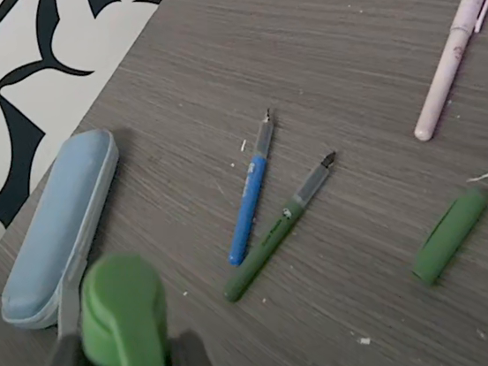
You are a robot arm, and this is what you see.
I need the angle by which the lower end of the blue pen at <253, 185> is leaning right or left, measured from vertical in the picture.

left by 13 degrees

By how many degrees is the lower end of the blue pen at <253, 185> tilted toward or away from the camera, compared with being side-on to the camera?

toward by 27 degrees

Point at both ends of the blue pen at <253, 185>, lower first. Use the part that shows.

<234, 266> and <271, 109>

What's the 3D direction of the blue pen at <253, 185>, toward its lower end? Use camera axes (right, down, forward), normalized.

x=-0.25, y=0.86, z=-0.44

